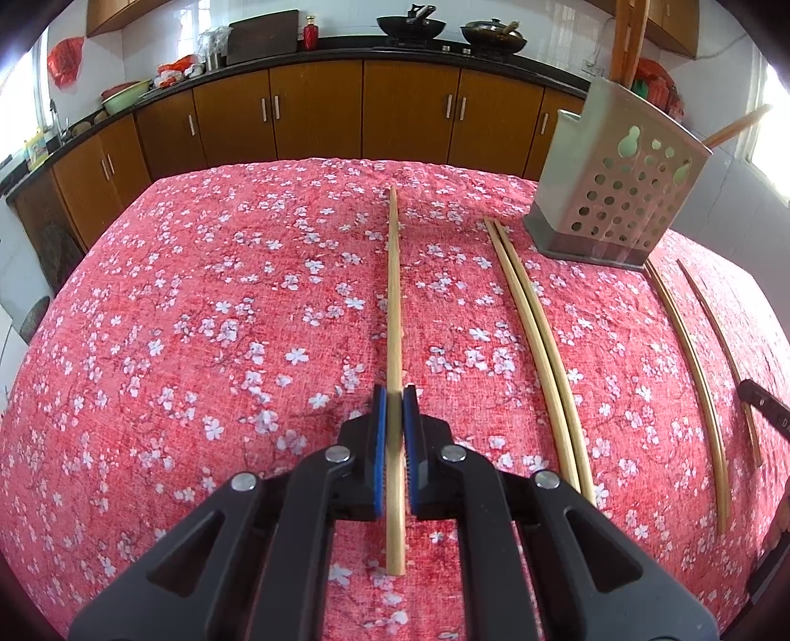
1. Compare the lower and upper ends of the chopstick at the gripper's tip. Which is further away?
the upper end
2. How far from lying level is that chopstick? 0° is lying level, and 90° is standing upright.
0°
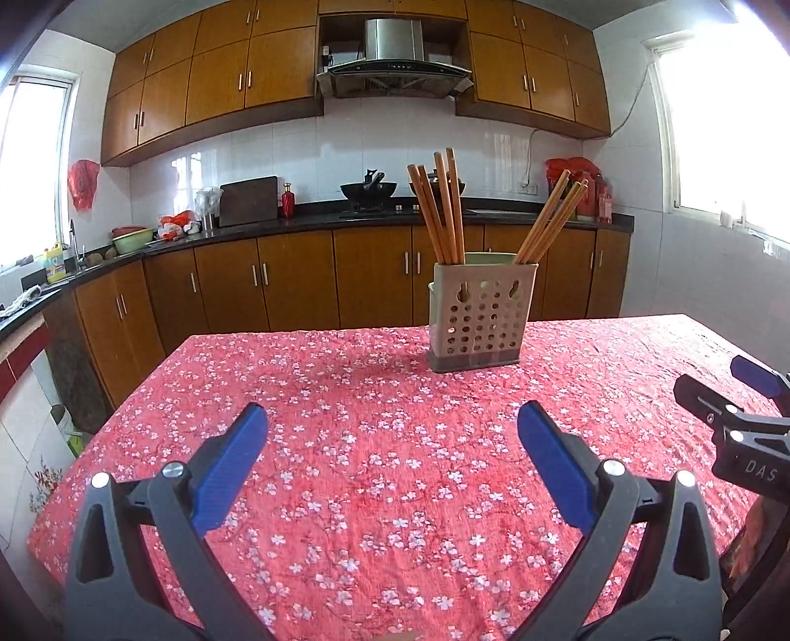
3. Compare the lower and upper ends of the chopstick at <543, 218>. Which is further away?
the lower end
